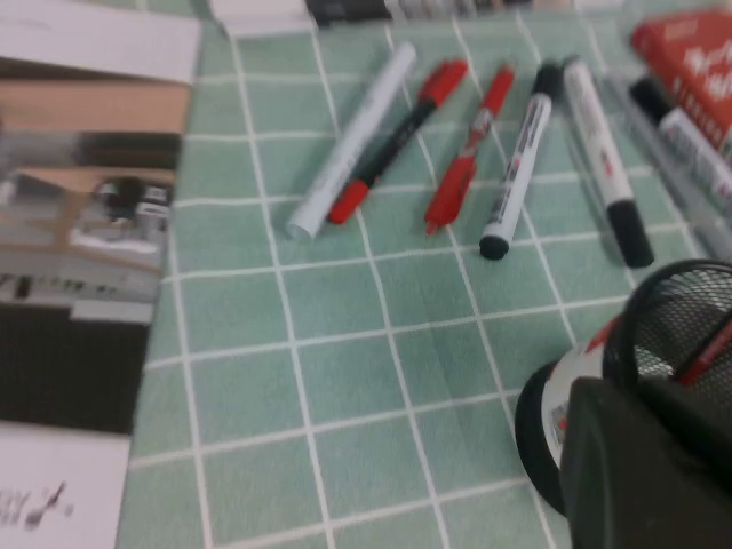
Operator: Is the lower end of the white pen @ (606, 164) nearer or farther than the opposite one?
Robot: nearer
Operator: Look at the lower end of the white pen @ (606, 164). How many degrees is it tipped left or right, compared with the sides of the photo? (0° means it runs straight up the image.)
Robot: right by 19°
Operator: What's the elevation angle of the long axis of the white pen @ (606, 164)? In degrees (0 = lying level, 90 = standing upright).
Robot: 1°
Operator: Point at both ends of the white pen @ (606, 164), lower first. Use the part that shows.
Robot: (642, 267) and (570, 59)
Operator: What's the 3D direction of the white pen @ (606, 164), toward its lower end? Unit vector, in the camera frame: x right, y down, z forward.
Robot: (0.15, 0.89, -0.42)
